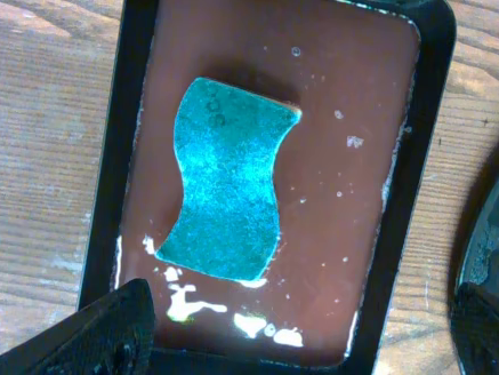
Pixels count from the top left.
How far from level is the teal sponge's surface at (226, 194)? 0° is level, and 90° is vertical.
5°.
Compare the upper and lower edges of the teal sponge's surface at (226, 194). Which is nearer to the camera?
Upper.
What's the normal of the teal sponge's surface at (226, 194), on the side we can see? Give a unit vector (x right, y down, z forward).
[0.03, 0.21, -0.98]
